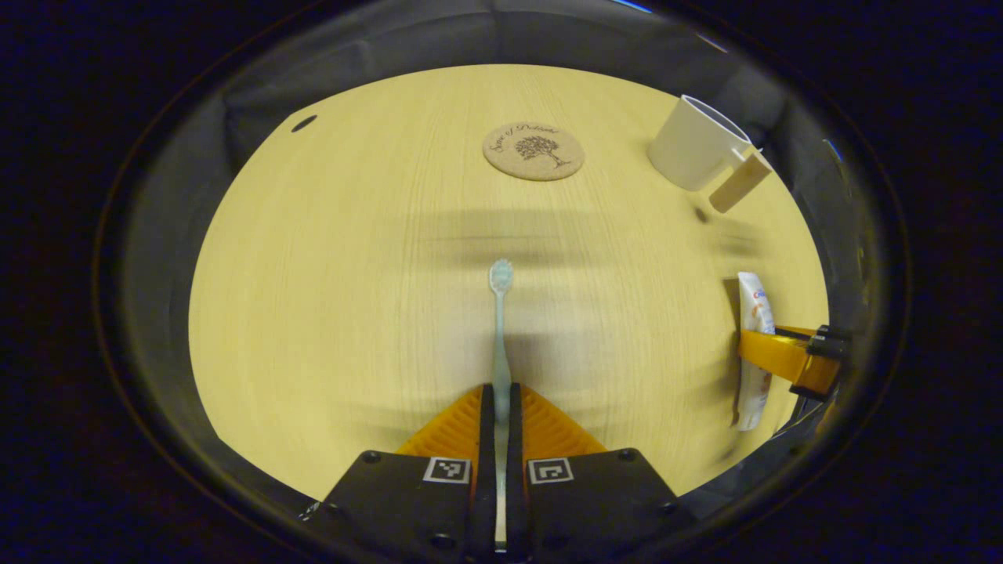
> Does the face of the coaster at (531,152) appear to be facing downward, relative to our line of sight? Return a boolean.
False
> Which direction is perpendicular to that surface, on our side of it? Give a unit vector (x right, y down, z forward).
[0.00, -0.27, -0.96]
